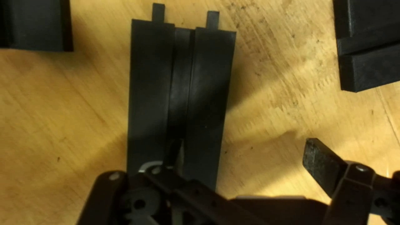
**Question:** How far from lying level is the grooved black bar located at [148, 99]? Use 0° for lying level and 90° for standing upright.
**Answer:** 1 degree.

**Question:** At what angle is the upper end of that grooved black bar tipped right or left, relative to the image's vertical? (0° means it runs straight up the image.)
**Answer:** 3 degrees right.

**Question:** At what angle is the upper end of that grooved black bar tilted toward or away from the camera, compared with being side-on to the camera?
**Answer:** 10 degrees toward the camera.

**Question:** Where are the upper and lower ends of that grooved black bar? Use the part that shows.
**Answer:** [152, 21] and [144, 174]

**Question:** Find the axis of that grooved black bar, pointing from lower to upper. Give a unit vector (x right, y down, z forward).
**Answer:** [0.09, -0.98, -0.20]

